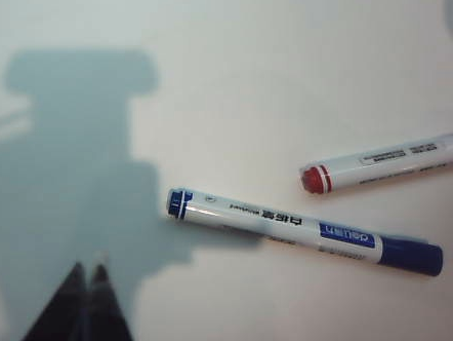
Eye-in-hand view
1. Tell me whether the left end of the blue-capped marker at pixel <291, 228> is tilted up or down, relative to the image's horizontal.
up
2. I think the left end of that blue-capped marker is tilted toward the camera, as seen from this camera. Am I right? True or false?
true
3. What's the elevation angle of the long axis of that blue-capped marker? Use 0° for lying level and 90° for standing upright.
0°
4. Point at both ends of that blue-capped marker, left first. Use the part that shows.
<167, 198> and <442, 264>
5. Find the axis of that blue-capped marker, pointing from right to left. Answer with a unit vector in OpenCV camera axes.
(-0.97, -0.21, -0.14)
